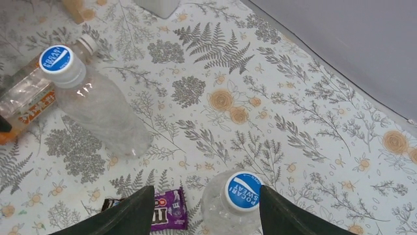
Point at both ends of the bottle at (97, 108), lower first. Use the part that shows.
(142, 154) and (43, 52)
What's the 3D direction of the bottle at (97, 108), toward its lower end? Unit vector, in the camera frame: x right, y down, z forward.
x=0.14, y=0.51, z=0.85
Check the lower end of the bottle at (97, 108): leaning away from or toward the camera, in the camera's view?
Away.
